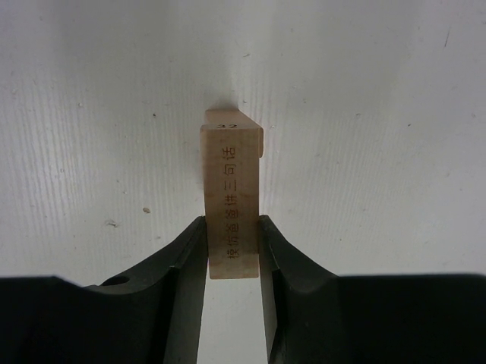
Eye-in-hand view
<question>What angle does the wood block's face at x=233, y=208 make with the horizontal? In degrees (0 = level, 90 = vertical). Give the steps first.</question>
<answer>Normal (right, down, forward): [0.13, 0.18, -0.98]
Up: [0.16, 0.34, -0.93]
Result: 10 degrees</answer>
